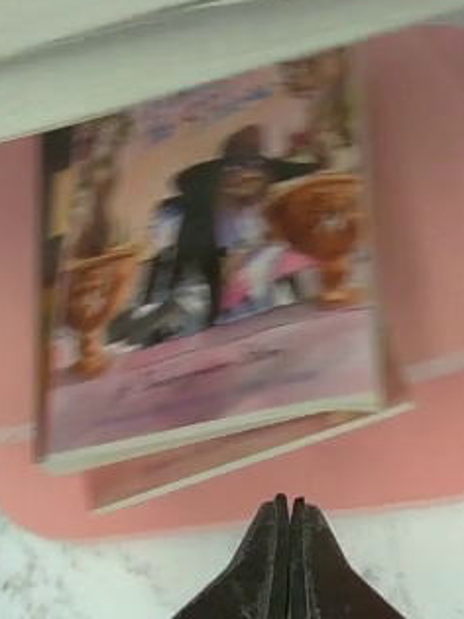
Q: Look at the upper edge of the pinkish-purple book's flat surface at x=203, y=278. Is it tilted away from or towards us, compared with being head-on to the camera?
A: away from us
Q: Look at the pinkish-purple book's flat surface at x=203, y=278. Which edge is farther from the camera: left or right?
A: the left edge
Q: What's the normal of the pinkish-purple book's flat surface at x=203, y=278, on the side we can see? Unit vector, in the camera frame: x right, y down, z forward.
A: [-0.48, -0.47, -0.74]
